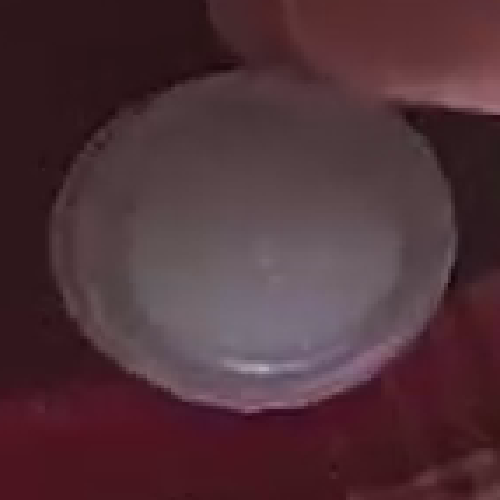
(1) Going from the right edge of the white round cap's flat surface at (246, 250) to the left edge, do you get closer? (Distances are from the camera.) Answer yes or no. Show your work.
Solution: Normal (right, down, forward): (0.15, 0.09, -0.99)
Result: Yes
